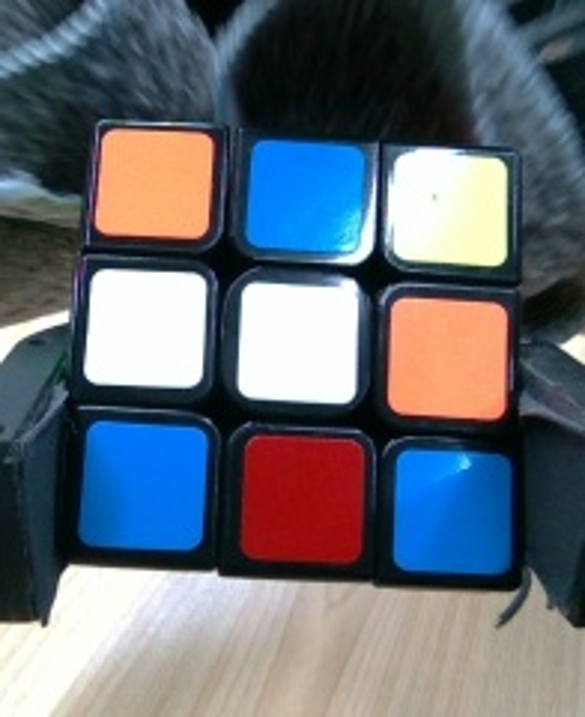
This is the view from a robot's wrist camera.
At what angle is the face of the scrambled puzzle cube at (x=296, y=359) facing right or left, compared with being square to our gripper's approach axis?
2 deg left.
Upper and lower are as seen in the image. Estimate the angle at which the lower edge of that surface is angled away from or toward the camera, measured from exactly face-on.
3 deg toward.
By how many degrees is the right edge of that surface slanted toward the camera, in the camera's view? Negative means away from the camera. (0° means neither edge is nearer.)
-6
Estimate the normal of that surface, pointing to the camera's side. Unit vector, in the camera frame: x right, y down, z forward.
[0.09, -0.05, -0.99]
